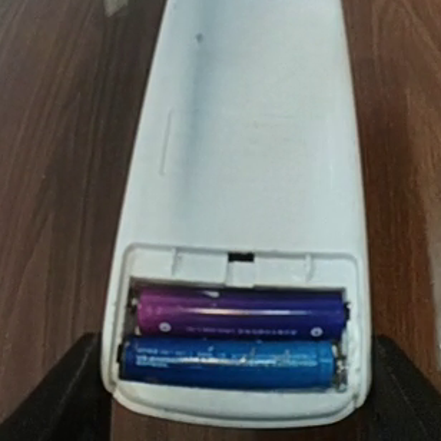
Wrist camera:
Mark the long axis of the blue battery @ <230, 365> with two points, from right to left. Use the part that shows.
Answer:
<340, 365> and <121, 357>
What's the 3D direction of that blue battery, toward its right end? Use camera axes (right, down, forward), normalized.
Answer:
[1.00, 0.04, -0.05]
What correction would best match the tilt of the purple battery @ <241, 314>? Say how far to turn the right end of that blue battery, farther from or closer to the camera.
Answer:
0 deg.
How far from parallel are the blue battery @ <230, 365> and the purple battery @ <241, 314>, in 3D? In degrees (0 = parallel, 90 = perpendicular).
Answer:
1 deg.
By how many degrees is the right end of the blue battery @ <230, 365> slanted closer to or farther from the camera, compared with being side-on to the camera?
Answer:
1 deg closer to the camera.
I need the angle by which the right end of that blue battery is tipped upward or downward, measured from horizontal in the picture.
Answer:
2 deg downward.
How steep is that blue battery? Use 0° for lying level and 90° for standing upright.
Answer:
29 deg.
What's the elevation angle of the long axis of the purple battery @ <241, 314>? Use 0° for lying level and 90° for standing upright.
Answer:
29 deg.
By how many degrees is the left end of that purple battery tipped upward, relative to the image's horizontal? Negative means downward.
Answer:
2
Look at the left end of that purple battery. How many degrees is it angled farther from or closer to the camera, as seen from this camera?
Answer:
1 deg farther from the camera.
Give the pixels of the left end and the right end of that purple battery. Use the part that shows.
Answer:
<136, 307> and <347, 316>
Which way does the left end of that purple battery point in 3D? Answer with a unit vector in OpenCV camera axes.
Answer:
[-1.00, -0.04, 0.06]
